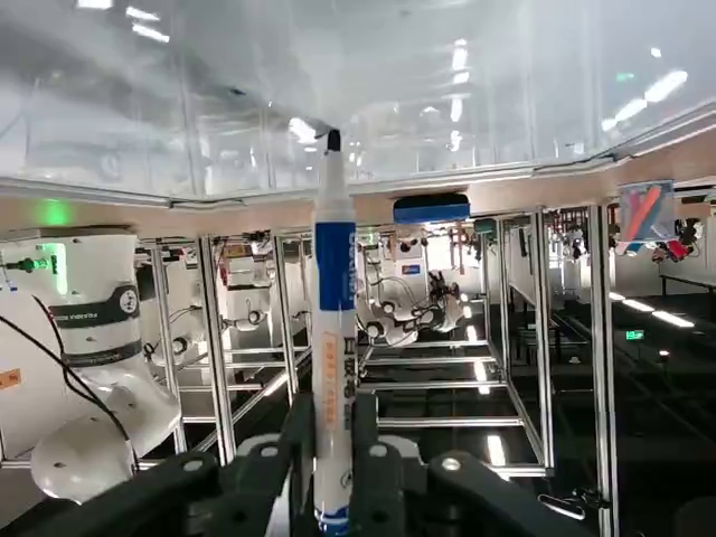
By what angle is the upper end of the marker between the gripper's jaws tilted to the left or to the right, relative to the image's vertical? To the right by 1 deg
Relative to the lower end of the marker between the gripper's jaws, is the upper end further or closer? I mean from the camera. Closer
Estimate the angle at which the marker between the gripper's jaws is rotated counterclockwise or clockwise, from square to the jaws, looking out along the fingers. Clockwise by 1 deg
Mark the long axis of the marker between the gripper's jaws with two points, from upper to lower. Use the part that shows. <335, 131> and <331, 535>
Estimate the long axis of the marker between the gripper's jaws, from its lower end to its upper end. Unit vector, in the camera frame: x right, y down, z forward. (0.02, -0.99, -0.12)
